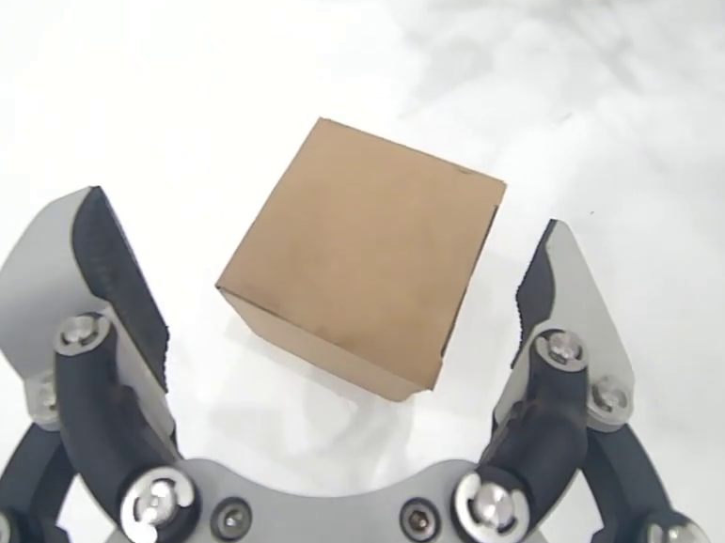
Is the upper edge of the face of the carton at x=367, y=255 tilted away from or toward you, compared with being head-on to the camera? Away
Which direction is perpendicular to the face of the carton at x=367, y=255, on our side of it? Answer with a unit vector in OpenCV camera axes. x=0.01, y=-0.29, z=-0.96
